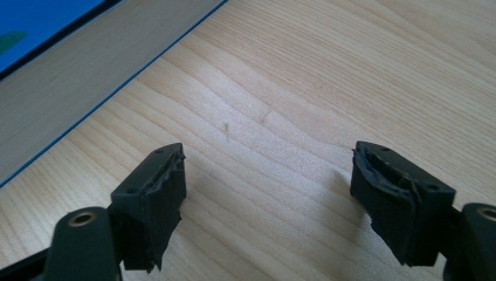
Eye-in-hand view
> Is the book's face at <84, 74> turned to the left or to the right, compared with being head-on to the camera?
right
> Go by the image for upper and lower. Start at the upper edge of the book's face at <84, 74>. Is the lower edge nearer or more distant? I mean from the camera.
more distant
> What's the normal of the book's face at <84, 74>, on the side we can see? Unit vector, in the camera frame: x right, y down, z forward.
[0.81, 0.52, -0.28]
